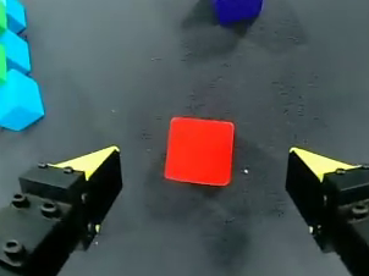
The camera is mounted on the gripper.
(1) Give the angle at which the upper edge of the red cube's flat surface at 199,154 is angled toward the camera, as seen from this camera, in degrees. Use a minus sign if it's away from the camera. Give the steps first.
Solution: Normal (right, down, forward): [-0.17, -0.08, -0.98]
Result: -1
